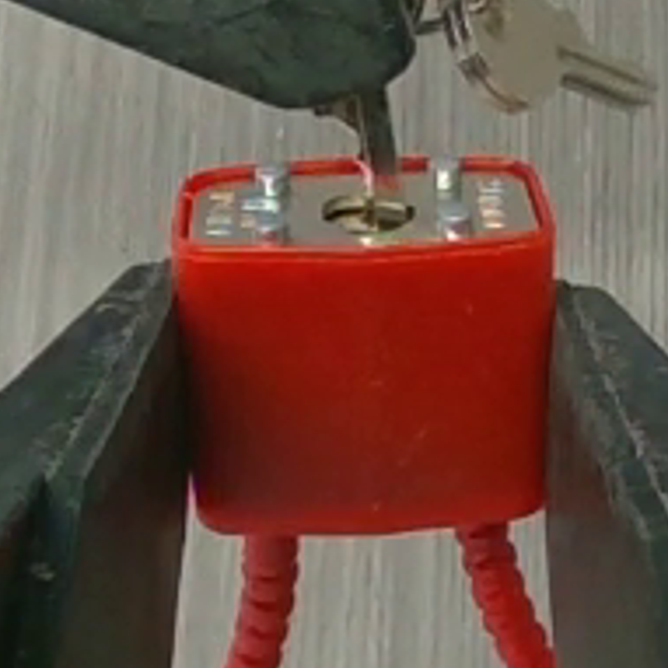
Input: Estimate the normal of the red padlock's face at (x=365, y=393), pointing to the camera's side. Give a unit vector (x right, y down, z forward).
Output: [0.02, 0.45, -0.89]
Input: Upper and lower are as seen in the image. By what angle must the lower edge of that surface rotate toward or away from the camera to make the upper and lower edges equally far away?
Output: turn it 29° toward the camera
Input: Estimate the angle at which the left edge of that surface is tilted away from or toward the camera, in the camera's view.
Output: 2° toward the camera
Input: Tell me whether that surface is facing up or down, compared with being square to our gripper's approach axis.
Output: up
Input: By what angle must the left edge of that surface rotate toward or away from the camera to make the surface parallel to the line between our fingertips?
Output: turn it 2° away from the camera
